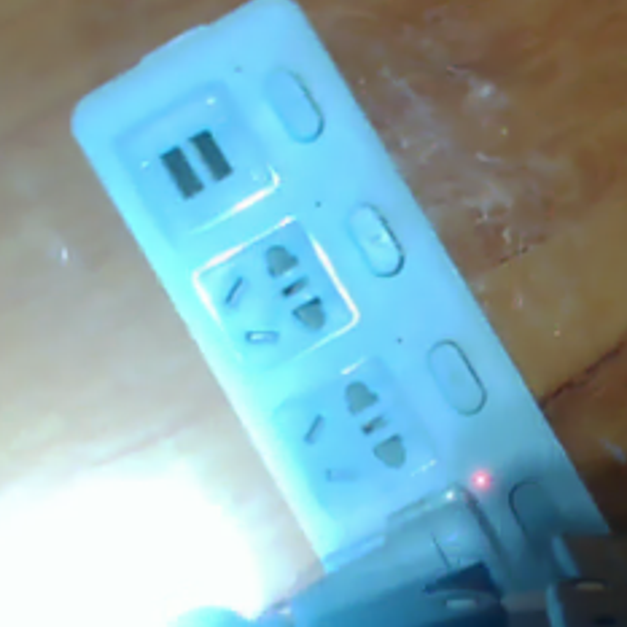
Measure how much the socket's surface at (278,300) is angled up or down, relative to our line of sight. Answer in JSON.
{"direction": "up", "degrees": 2}
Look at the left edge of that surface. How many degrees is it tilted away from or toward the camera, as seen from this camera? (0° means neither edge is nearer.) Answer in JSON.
{"direction": "away", "degrees": 6}
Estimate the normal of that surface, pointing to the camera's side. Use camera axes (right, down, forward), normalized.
(-0.08, -0.02, -1.00)
